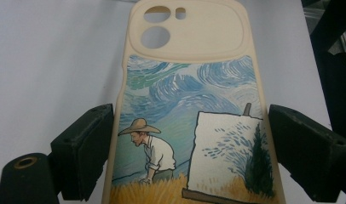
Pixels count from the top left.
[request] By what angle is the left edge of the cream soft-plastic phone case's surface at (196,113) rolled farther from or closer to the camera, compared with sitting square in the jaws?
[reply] 1° closer
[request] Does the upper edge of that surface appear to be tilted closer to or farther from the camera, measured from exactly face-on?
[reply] farther
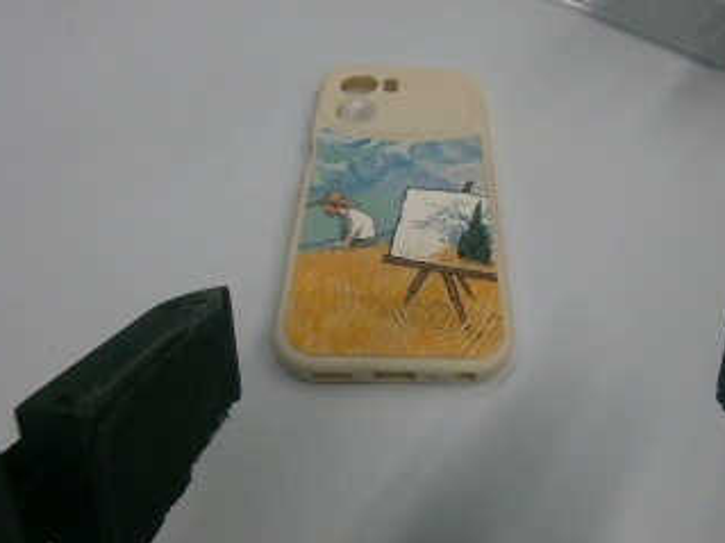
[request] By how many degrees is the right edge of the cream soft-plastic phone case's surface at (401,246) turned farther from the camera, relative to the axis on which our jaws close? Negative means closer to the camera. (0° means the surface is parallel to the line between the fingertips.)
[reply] 4
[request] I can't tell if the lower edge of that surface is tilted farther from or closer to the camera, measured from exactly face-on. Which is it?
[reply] closer
